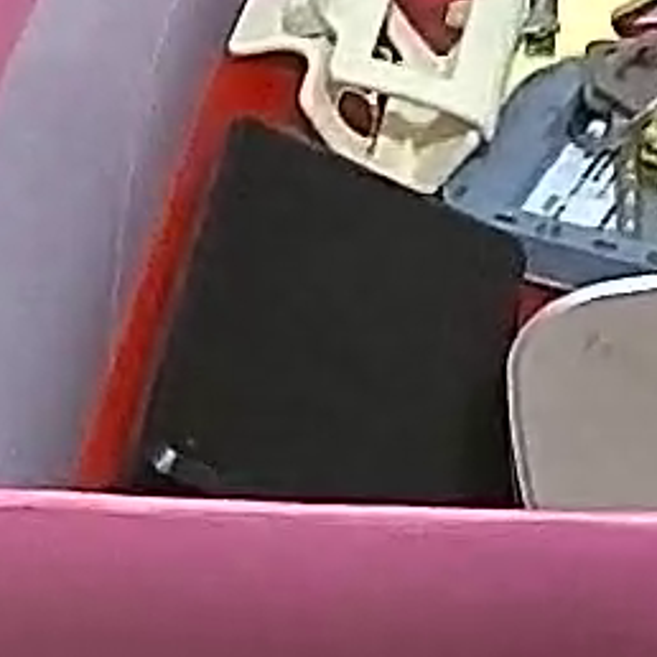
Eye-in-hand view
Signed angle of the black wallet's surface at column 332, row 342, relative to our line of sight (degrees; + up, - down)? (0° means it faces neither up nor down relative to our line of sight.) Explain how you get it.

Normal (right, down, forward): x=0.37, y=-0.63, z=-0.69
Result: 42

